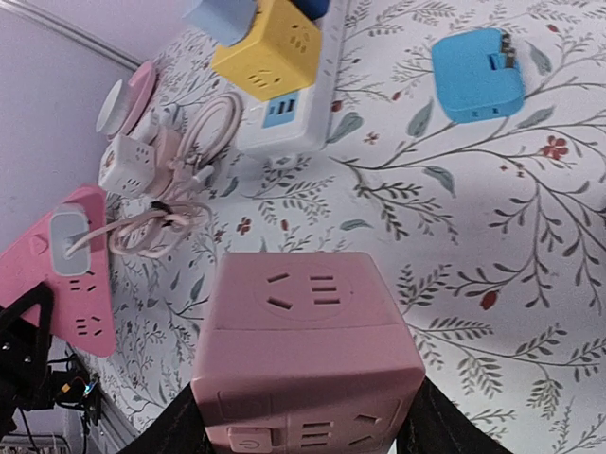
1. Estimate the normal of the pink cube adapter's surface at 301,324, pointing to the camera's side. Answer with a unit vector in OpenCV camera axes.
[0.07, -0.88, -0.47]
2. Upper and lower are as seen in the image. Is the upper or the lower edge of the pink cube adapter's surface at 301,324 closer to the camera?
Lower.
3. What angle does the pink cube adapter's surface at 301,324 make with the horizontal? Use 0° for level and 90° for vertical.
58 degrees.
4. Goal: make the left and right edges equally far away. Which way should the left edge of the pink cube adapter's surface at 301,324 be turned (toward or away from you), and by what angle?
Turn it 5 degrees away from me.
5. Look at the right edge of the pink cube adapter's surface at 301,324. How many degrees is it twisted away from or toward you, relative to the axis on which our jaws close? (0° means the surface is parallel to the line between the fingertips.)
5 degrees away.
